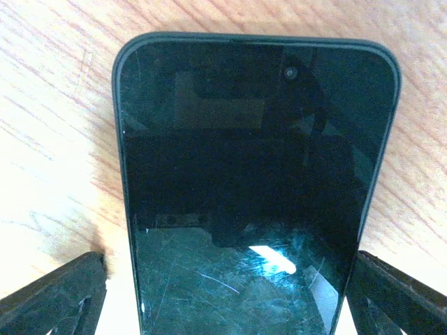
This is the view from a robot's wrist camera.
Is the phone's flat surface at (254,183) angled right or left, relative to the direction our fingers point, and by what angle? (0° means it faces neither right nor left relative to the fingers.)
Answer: Right by 3 degrees.
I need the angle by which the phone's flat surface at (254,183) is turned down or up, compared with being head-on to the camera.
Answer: Down by 24 degrees.
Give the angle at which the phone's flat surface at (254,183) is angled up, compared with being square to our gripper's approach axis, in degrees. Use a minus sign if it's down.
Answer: 4
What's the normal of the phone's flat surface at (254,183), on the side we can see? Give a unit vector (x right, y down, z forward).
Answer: x=0.04, y=0.35, z=-0.94
